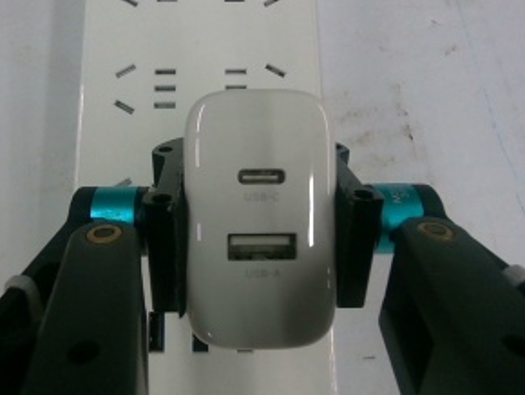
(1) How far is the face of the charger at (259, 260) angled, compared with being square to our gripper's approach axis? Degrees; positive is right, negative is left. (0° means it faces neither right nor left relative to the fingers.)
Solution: -4
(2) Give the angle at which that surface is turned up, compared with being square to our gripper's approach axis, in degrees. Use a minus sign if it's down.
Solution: 19
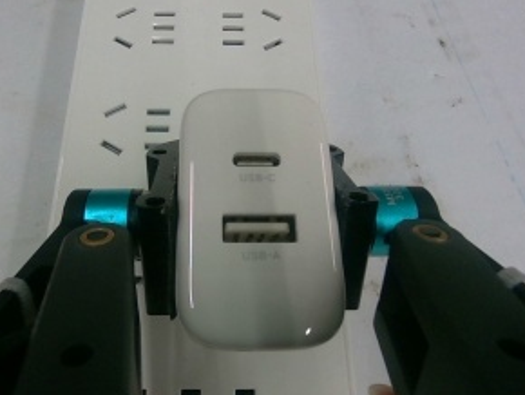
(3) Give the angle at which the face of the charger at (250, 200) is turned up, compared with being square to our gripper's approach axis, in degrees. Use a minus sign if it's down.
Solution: 34
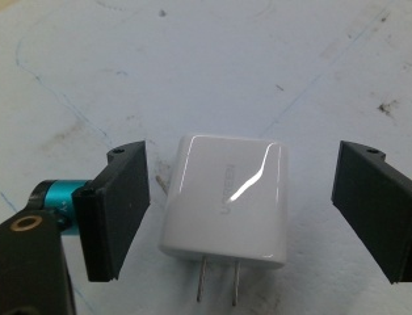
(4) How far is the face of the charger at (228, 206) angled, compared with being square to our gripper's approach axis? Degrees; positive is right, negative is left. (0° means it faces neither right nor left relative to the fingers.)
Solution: -2
